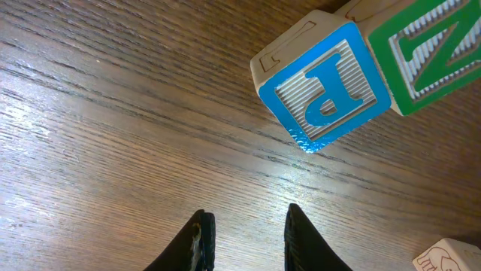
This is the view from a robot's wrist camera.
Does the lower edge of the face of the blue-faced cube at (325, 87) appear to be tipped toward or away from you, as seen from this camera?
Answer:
away
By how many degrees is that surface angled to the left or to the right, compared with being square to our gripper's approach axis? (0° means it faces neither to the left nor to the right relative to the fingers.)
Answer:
1° right
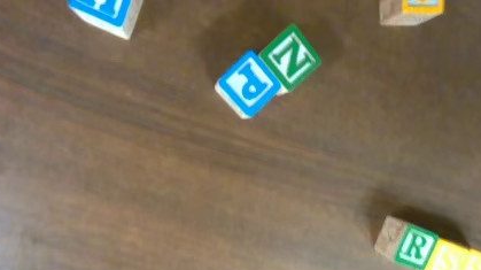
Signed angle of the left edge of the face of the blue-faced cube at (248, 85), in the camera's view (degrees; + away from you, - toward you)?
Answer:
-8
